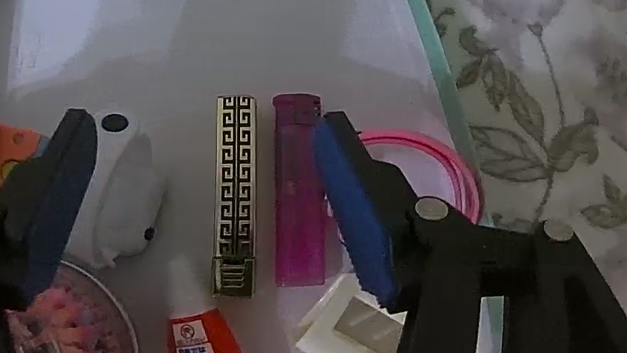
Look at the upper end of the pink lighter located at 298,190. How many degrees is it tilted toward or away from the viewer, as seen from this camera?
6 degrees away.

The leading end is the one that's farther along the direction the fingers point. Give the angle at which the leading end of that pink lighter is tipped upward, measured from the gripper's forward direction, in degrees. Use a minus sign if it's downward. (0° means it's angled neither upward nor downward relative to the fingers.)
44

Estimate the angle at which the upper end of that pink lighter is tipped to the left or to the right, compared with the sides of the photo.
5 degrees left.

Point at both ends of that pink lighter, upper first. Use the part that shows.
289,93 and 304,286

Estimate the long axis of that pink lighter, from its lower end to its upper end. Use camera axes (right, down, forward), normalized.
x=-0.11, y=-0.99, z=0.13

